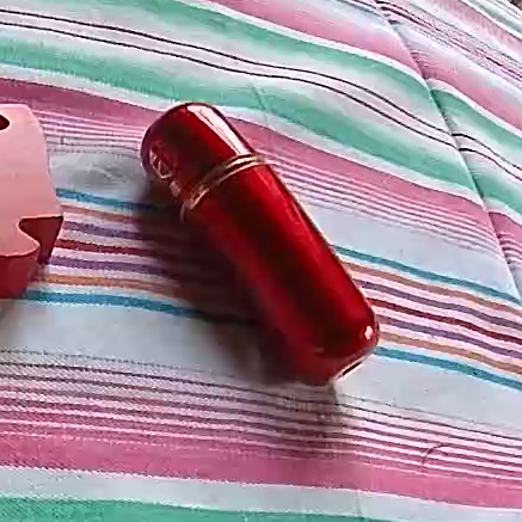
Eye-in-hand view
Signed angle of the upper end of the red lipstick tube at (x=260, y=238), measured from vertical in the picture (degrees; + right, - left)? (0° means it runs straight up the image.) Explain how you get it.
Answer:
Ends: upper (x=160, y=114); lower (x=348, y=370)
Result: -36
